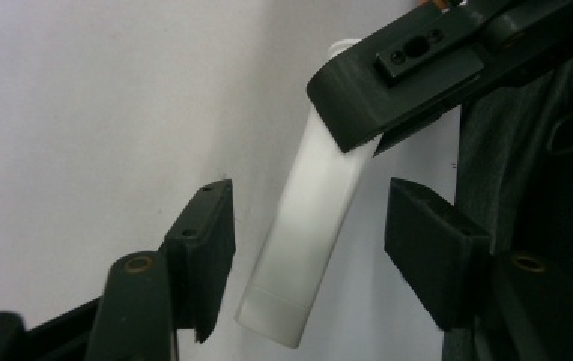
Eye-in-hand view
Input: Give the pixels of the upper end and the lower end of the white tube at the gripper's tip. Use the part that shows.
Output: 345,119 and 265,336
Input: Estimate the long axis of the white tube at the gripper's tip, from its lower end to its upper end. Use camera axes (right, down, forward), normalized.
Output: x=0.35, y=-0.93, z=0.09
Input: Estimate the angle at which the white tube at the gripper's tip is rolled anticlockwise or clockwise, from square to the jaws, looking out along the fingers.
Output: 22° clockwise.
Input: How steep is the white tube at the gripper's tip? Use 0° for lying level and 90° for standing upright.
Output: 7°.
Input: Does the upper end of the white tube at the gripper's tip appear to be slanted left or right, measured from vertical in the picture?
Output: Right.
